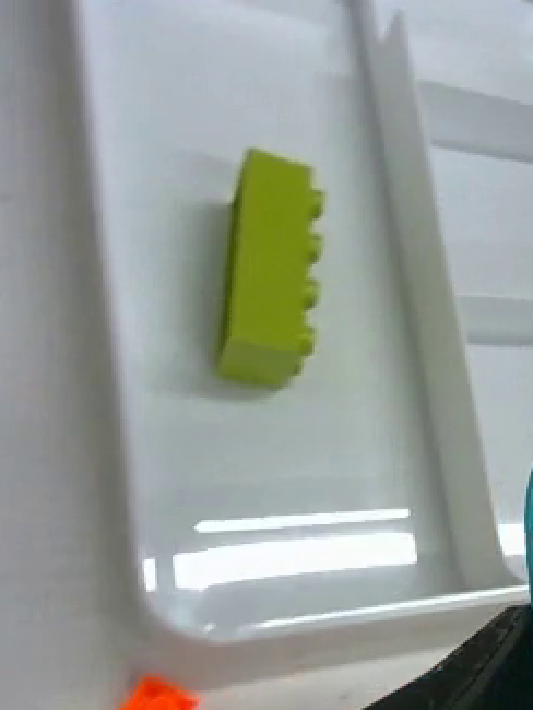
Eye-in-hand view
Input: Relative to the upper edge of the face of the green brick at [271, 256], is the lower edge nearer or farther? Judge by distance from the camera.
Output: Nearer
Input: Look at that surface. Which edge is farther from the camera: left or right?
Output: Right
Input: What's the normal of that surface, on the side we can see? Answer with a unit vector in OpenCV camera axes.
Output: x=0.16, y=-0.38, z=-0.91
